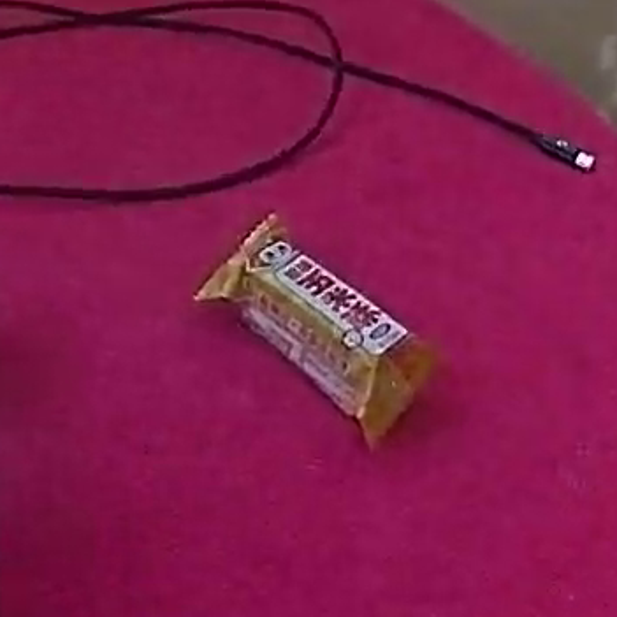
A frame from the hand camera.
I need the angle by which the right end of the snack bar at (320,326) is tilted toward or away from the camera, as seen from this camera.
27 deg toward
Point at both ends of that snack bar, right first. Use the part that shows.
(412,407) and (226,247)
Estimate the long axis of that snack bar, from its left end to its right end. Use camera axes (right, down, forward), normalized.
[0.70, 0.54, -0.47]
